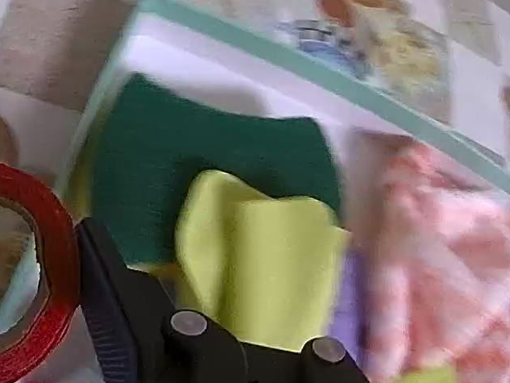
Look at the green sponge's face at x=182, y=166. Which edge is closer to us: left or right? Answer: the left edge
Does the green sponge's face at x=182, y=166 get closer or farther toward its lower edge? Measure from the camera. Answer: closer
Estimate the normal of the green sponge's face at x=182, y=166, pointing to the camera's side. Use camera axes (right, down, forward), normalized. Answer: (0.45, -0.41, -0.80)
